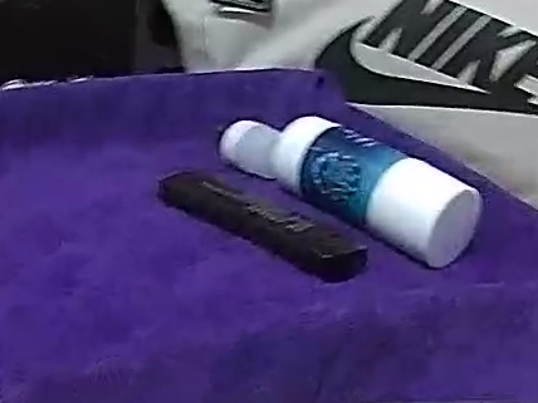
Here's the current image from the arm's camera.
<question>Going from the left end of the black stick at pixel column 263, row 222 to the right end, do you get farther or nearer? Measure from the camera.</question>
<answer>Nearer</answer>
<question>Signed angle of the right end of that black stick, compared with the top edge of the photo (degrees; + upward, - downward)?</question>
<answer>-25</answer>
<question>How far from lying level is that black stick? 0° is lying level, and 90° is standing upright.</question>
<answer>1 degree</answer>
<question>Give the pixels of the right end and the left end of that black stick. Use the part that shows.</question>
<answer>column 361, row 273 and column 162, row 178</answer>
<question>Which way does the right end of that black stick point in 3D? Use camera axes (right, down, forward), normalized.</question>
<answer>(0.76, 0.36, -0.54)</answer>
